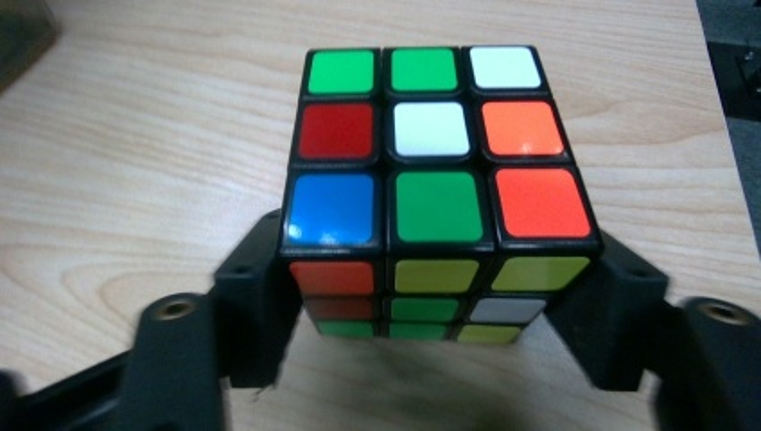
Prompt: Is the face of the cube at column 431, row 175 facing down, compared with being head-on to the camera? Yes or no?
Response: No.

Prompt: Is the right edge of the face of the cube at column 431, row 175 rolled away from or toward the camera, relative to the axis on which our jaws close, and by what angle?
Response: Toward by 2 deg.

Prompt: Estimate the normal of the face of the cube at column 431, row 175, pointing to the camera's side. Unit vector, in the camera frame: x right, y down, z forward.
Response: x=-0.02, y=-0.48, z=-0.88

